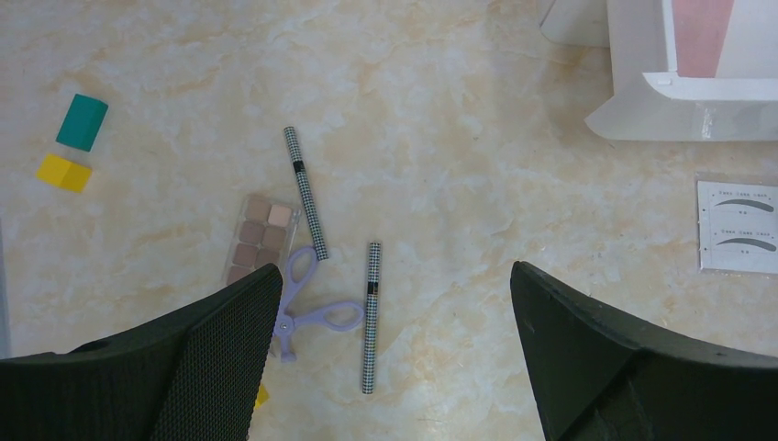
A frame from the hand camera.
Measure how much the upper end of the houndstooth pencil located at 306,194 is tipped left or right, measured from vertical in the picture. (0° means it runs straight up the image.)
left by 15 degrees

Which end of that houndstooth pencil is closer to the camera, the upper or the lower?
lower

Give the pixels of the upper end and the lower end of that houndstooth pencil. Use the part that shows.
288,126 and 323,259

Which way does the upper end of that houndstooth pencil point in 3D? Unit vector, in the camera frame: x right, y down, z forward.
(-0.28, -0.95, 0.15)

